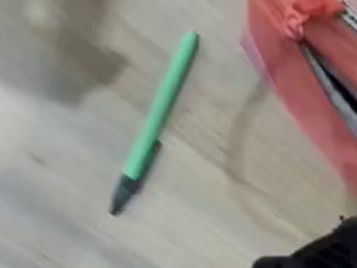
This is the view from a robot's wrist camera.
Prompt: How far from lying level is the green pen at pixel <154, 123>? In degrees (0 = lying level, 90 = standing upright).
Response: 1 degree

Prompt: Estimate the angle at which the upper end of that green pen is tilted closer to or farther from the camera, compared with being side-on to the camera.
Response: 16 degrees closer to the camera

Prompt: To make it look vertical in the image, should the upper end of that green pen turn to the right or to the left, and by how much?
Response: turn it 23 degrees to the left

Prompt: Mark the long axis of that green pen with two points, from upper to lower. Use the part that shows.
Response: <193, 33> and <115, 215>

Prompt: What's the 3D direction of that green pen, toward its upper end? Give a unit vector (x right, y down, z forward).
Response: x=0.38, y=-0.88, z=-0.27

